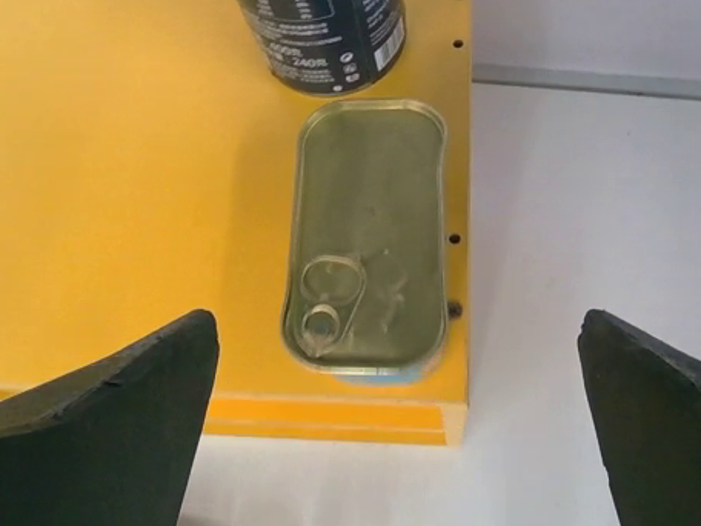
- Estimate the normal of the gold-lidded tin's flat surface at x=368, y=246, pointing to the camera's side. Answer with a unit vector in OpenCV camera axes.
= [-0.18, -0.35, -0.92]
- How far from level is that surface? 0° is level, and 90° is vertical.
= 2 degrees
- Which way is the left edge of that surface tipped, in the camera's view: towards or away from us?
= Away
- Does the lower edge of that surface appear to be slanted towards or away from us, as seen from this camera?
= Towards
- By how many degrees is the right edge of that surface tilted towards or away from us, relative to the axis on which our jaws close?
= Towards by 6 degrees
